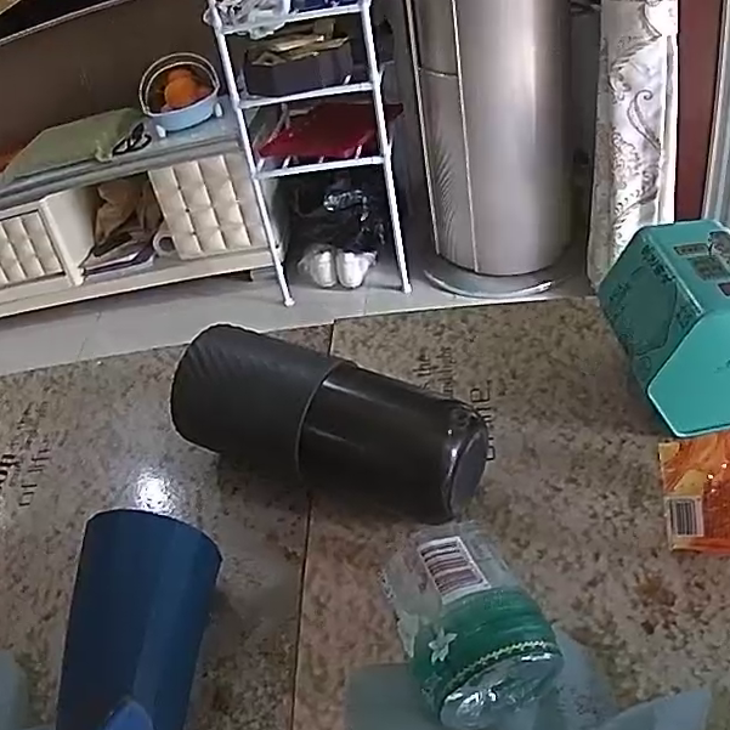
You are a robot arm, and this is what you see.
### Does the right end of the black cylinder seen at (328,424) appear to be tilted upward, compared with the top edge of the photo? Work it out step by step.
Ends: right (481,478); left (175,372)
Result: No.

